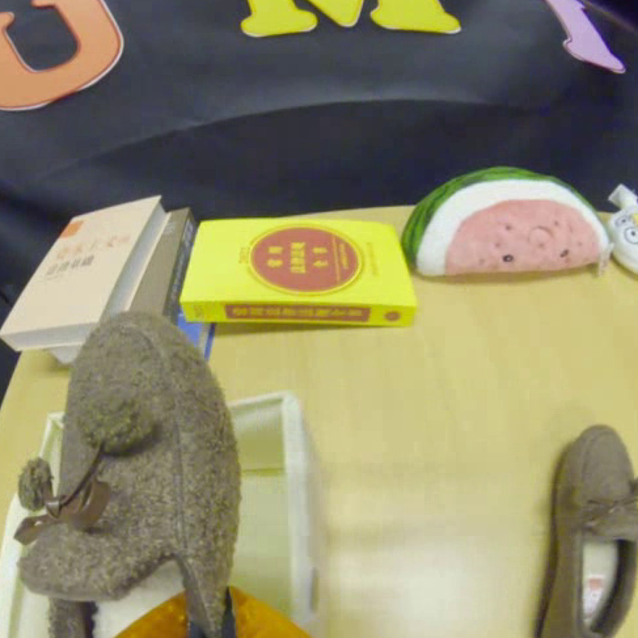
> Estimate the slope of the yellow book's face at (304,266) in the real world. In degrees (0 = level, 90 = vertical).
10 degrees.
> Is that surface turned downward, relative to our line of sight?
No.
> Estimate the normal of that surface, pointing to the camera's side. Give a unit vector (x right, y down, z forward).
[0.04, -0.64, -0.76]
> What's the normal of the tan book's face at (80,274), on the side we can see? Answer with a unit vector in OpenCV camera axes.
[-0.06, -0.68, -0.73]
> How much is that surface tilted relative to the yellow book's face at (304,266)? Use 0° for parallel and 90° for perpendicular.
7 degrees.
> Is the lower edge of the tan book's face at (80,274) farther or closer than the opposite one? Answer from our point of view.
Closer.
